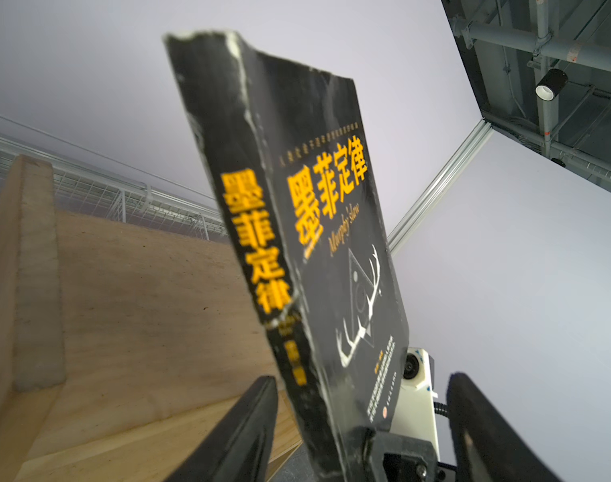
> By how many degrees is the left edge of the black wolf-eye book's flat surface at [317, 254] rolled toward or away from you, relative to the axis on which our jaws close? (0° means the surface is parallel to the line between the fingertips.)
70 deg toward
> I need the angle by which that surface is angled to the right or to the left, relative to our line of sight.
63 deg right
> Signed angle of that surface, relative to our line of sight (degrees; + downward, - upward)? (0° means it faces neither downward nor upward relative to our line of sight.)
-5
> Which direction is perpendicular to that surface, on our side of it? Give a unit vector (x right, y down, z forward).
(0.87, -0.06, -0.49)
